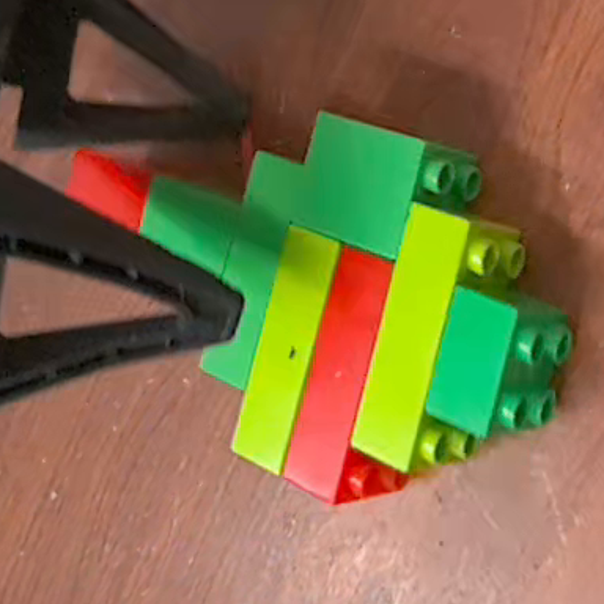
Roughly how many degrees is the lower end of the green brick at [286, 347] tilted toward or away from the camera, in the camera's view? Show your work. Ends: lower [254, 467]; upper [316, 233]
Axis, upper to lower (right, down, forward): x=-0.26, y=0.95, z=0.14
Result: Away by 11°
